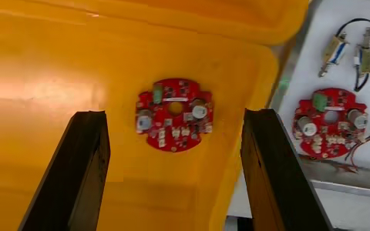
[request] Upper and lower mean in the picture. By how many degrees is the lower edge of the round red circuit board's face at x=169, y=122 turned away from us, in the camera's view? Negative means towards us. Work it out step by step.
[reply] Normal (right, down, forward): (0.08, 0.48, -0.87)
Result: 30
